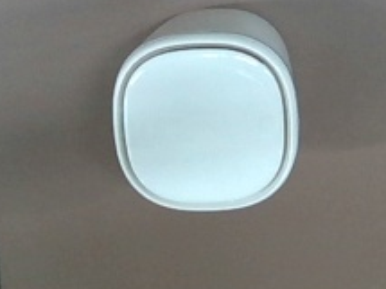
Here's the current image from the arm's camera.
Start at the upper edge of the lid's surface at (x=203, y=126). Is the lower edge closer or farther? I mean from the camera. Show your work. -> Normal (right, down, forward): x=-0.11, y=0.38, z=-0.92
Result: farther
